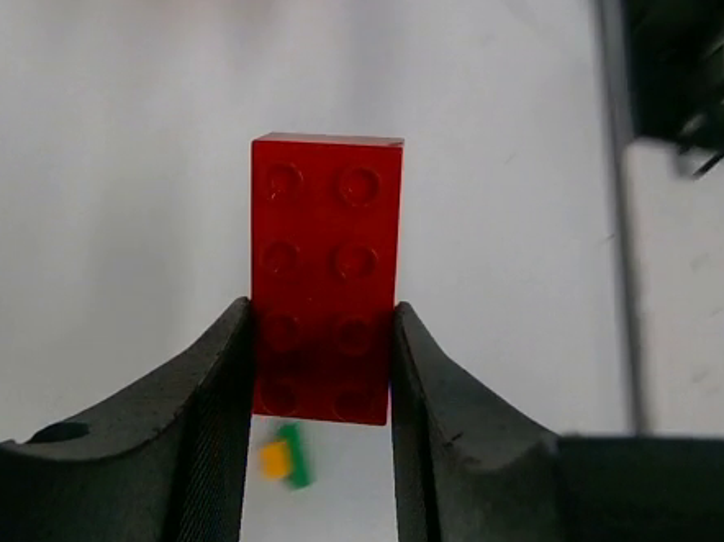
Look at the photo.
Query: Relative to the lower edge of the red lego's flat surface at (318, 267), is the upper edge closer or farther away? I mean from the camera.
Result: Closer.
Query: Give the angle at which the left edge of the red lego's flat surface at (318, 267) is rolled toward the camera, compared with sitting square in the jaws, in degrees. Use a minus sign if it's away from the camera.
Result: -4
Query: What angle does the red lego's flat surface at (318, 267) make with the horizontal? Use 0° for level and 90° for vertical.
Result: 37 degrees.
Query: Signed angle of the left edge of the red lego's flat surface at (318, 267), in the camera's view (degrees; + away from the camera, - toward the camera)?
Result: 7
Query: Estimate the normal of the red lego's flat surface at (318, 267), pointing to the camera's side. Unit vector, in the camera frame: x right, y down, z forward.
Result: (-0.06, 0.25, -0.97)
